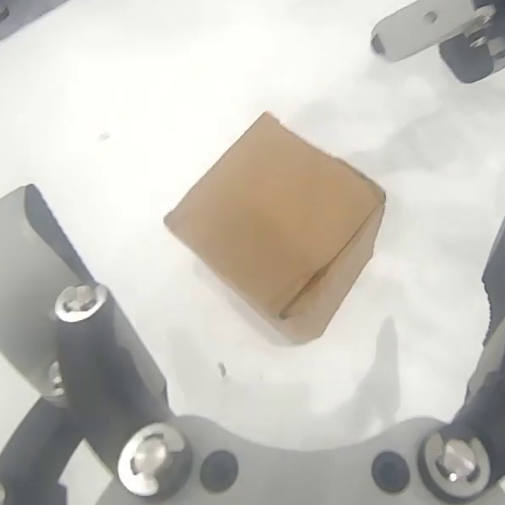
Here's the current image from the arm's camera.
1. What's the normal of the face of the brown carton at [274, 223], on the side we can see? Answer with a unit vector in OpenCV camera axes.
x=-0.29, y=-0.27, z=-0.92
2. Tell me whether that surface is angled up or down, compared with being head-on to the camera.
up
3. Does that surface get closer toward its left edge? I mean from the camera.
no
